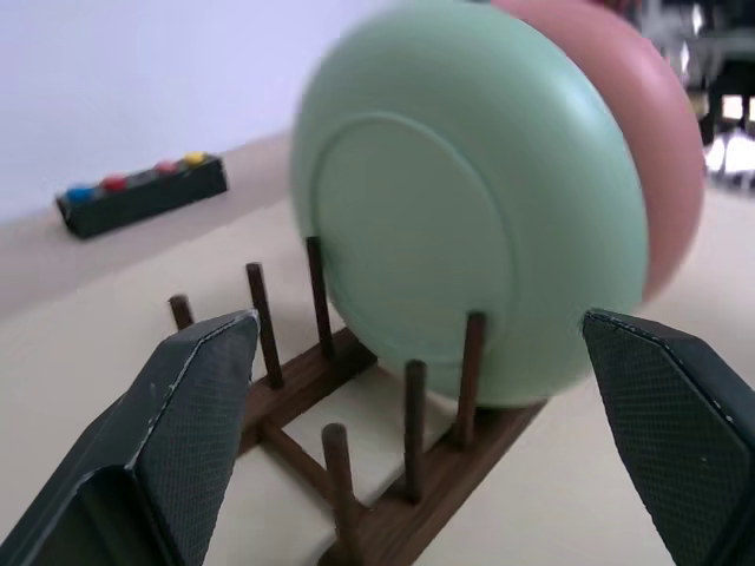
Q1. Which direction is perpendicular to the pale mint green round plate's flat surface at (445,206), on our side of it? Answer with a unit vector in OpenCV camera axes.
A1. (-0.69, 0.41, -0.59)

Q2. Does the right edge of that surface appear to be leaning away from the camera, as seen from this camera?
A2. Nope

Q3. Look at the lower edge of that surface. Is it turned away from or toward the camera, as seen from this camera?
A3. Away

